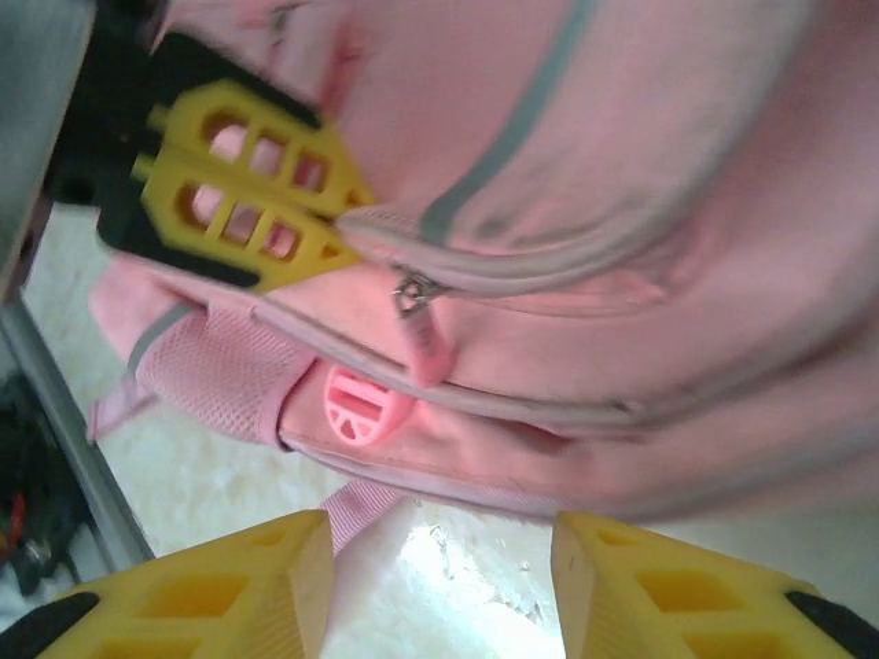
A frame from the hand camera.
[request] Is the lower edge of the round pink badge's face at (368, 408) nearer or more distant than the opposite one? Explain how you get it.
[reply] Normal (right, down, forward): x=-0.60, y=0.08, z=-0.80
Result: More distant.
